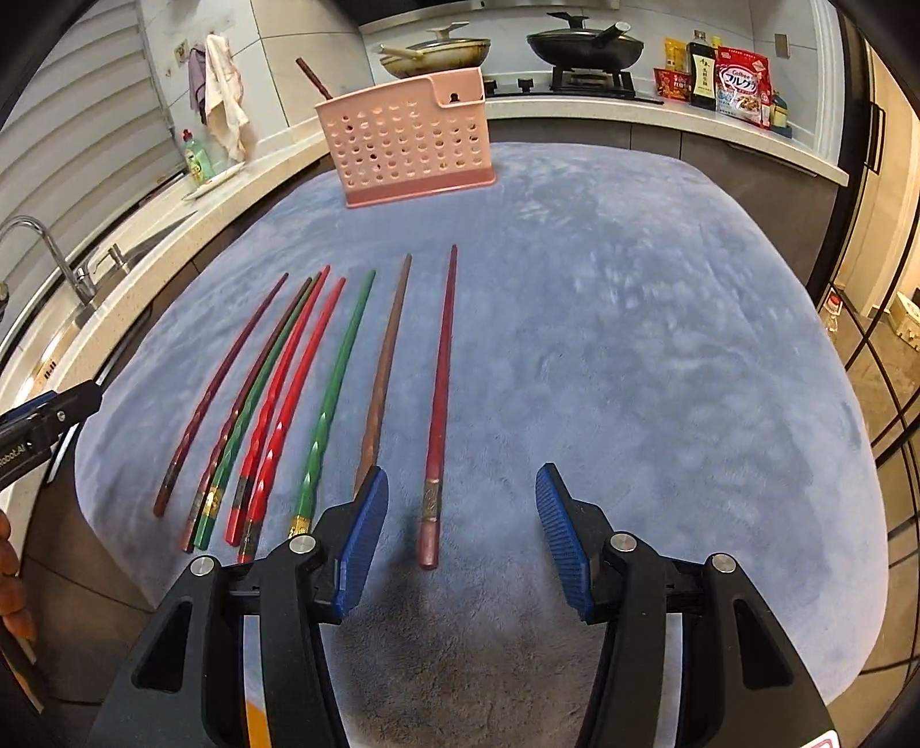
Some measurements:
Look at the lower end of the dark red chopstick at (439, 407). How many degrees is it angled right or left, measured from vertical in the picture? Left by 5 deg.
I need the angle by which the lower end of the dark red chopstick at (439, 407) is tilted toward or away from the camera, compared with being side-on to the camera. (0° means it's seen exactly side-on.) Toward by 44 deg.
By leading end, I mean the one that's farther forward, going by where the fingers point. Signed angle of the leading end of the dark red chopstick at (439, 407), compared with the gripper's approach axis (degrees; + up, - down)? 37
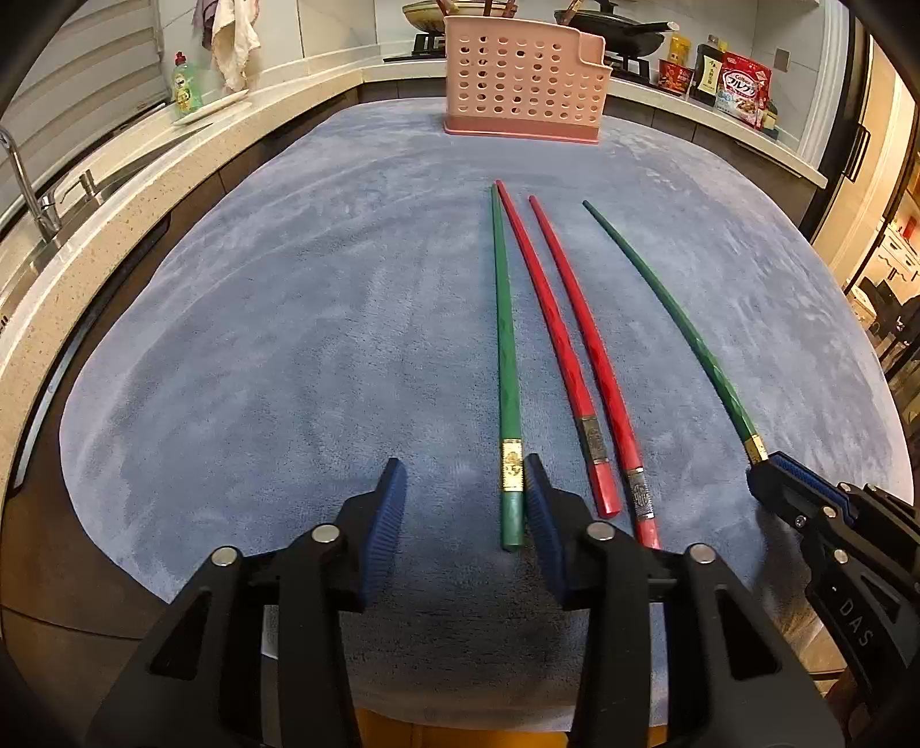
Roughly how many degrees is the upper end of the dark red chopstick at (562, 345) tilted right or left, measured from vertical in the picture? Left by 19 deg.
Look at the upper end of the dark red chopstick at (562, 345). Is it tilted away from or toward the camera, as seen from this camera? Away.
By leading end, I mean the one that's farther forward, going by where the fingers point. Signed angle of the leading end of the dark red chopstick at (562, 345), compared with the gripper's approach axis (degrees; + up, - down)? 40
